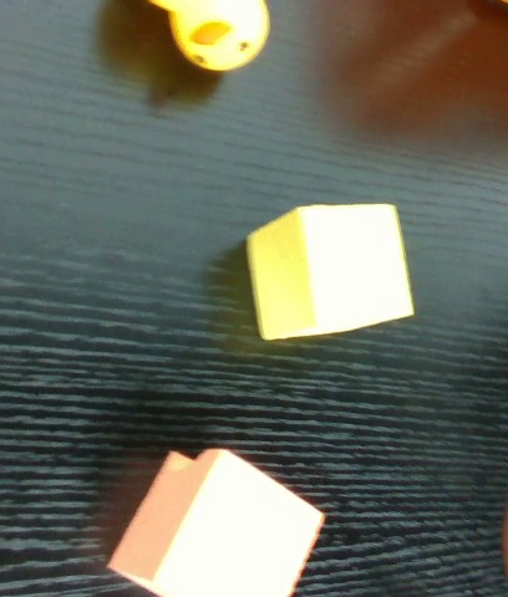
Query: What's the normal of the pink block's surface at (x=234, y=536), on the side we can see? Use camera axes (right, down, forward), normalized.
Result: [0.49, -0.18, -0.85]
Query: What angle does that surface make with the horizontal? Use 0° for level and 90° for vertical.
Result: 2 degrees.
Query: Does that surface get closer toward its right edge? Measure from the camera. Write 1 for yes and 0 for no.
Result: 0
